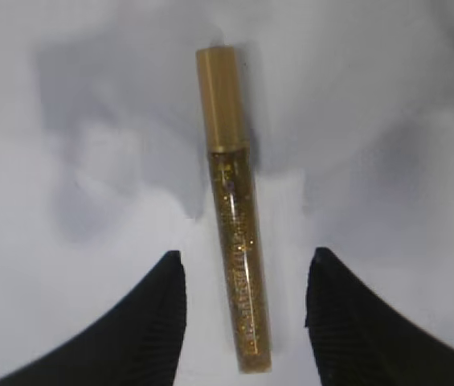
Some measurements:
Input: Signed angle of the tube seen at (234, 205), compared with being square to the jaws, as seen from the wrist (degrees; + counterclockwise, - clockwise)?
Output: 7
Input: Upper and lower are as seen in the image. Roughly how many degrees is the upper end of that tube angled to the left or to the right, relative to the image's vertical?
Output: 8° left
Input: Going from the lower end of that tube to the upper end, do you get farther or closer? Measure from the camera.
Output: closer
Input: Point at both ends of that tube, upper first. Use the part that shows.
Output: (212, 47) and (258, 372)
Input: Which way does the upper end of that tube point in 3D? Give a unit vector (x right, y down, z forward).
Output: x=-0.14, y=-0.93, z=-0.34
